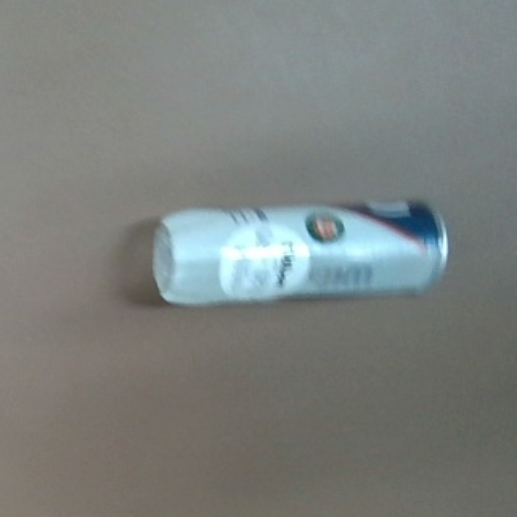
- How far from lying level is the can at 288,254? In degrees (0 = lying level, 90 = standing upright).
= 0 deg
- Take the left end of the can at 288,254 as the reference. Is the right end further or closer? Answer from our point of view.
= Further
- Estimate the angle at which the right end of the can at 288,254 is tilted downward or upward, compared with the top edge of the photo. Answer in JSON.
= {"direction": "up", "degrees": 3}
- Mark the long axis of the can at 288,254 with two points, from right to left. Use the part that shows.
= 448,246 and 153,261
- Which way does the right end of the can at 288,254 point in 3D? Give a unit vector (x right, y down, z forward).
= [0.92, -0.02, 0.39]
